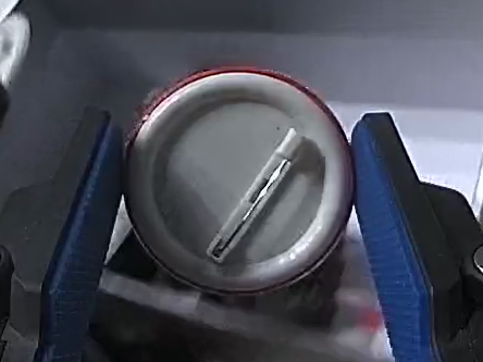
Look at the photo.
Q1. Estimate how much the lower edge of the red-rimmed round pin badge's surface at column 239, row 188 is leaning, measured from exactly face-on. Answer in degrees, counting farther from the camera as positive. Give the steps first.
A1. Normal (right, down, forward): [-0.11, -0.01, -0.99]
Result: 0

